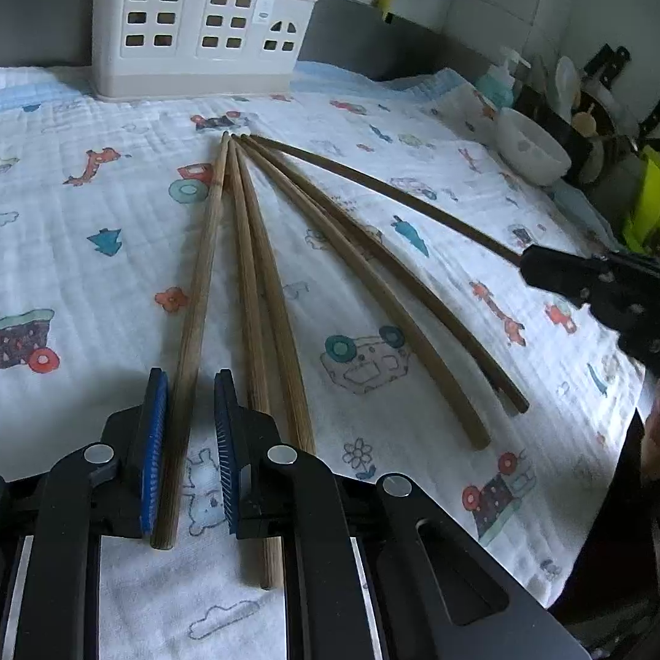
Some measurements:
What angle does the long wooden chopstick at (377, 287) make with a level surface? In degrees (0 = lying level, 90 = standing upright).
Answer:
0°
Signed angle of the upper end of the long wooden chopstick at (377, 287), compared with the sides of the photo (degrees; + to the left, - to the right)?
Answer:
39
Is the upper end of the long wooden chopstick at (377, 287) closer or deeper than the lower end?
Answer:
deeper
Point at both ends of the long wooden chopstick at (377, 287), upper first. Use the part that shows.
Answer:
(245, 144) and (487, 446)
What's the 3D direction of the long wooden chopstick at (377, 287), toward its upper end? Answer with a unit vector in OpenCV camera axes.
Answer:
[-0.56, -0.78, 0.28]
